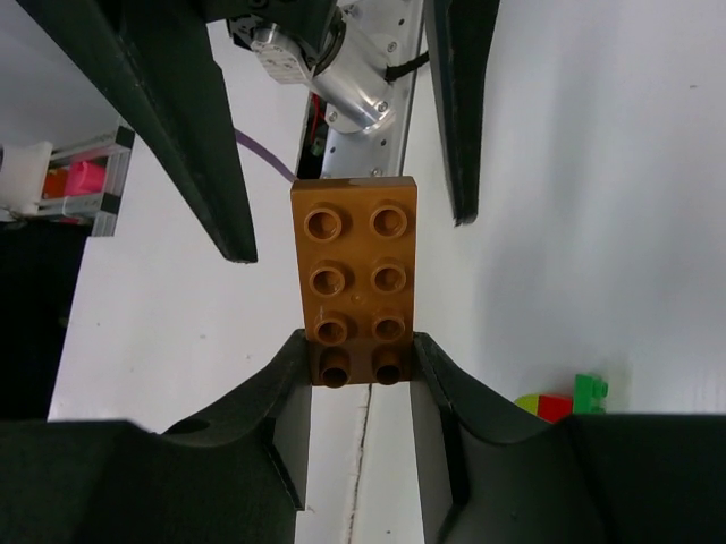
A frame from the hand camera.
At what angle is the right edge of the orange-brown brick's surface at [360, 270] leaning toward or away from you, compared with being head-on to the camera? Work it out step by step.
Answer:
Normal (right, down, forward): [0.06, 0.45, -0.89]
Result: 3 degrees away from me
